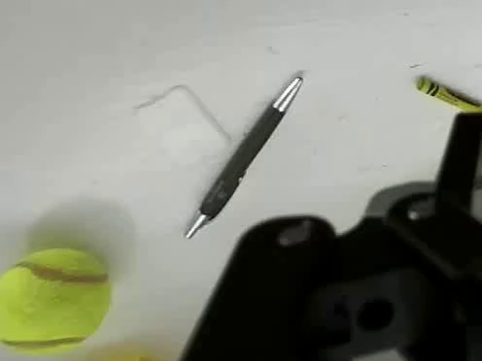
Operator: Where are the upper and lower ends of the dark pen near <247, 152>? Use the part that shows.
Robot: <301, 72> and <188, 238>
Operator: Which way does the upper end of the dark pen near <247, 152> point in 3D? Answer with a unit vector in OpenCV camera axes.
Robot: (0.47, -0.76, -0.45)
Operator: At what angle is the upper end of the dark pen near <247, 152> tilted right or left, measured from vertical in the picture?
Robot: 34 degrees right
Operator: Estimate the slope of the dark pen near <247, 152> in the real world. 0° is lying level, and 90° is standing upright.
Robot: 2 degrees
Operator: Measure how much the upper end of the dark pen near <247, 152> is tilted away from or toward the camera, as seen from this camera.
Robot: 25 degrees toward
